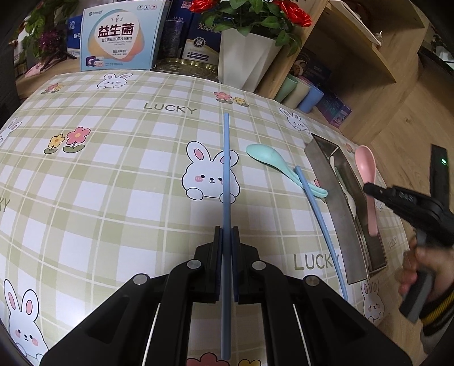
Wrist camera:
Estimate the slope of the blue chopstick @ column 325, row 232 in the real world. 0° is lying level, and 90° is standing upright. 2°
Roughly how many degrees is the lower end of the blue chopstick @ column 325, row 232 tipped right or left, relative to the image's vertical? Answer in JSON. {"direction": "right", "degrees": 21}
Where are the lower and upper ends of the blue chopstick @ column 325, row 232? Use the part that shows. column 346, row 300 and column 295, row 166
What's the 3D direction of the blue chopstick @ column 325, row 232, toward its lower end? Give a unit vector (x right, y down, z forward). x=0.24, y=0.84, z=-0.49
